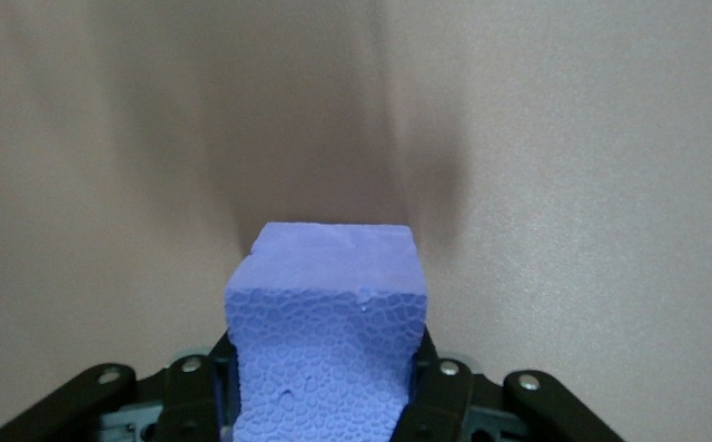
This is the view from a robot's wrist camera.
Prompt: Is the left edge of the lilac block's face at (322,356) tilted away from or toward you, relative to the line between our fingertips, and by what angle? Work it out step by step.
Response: Normal (right, down, forward): [-0.02, 0.28, -0.96]
Line between the fingertips: [1.00, -0.02, -0.01]
Result: away by 1°

